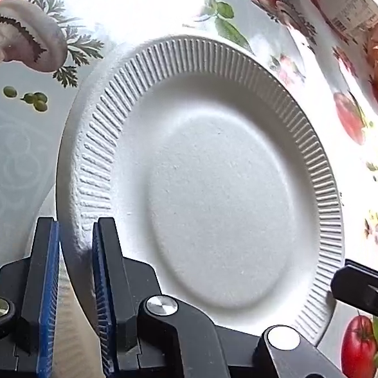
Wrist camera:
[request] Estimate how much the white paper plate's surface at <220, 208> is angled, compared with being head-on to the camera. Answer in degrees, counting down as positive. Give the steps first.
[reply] Normal (right, down, forward): x=0.62, y=-0.23, z=-0.75
Result: -15
